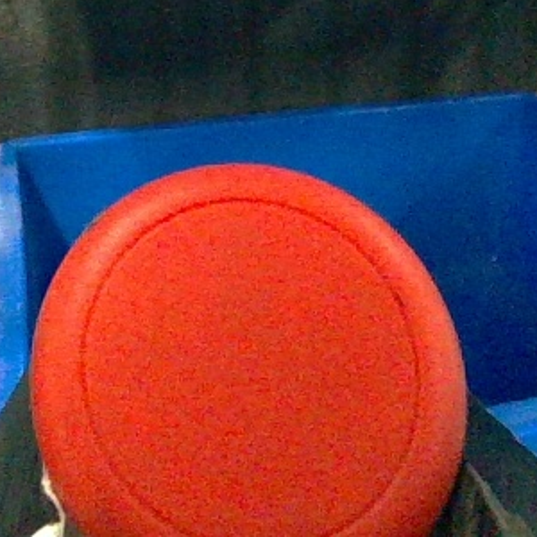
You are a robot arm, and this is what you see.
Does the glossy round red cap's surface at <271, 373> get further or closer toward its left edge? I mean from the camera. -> Closer.
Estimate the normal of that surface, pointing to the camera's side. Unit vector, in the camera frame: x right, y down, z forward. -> (0.21, -0.05, -0.98)
